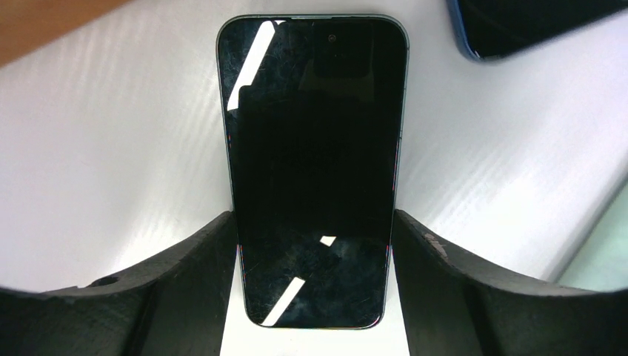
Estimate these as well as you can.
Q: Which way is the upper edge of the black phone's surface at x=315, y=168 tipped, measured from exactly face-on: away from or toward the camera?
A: toward
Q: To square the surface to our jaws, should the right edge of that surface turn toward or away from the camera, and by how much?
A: turn it away from the camera by 1°
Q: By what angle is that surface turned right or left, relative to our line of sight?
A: left by 1°
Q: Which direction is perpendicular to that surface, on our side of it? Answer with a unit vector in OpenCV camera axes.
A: x=-0.02, y=0.33, z=-0.95
